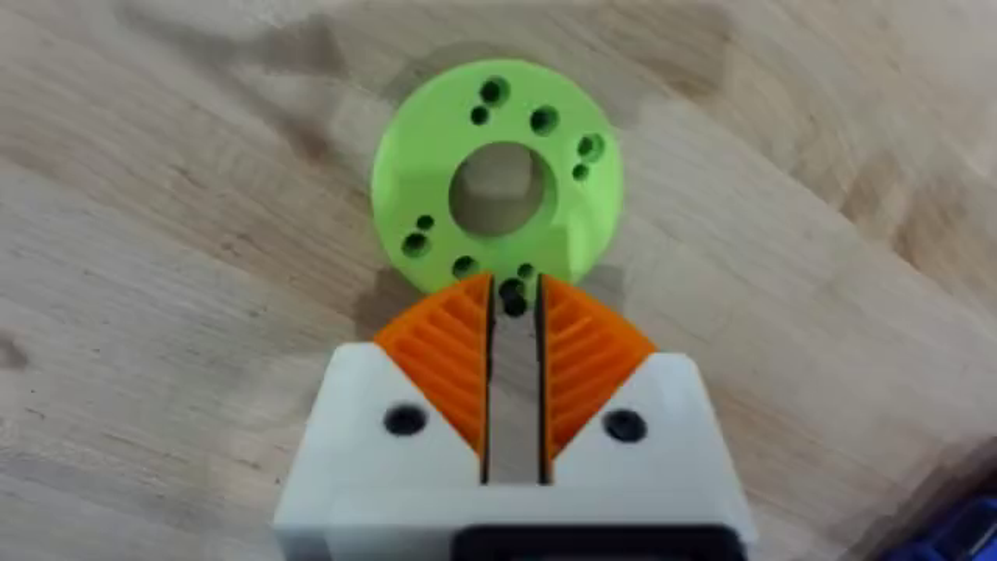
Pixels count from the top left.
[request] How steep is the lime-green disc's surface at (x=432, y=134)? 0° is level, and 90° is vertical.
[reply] 1°
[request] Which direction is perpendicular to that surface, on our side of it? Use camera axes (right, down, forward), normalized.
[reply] (0.18, 0.33, -0.93)
